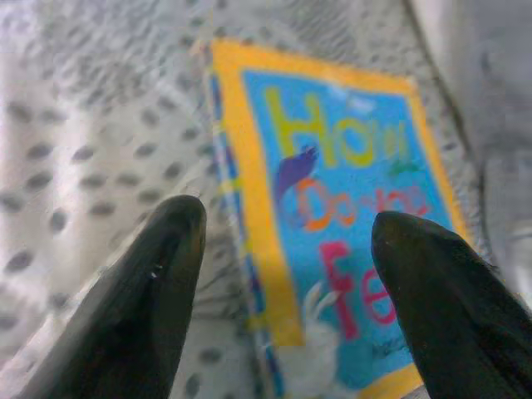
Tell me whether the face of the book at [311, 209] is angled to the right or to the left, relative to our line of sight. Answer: Right
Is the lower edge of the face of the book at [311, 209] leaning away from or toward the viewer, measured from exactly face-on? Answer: Toward
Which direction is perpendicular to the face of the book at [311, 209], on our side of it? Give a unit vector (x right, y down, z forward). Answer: (0.44, -0.33, -0.84)
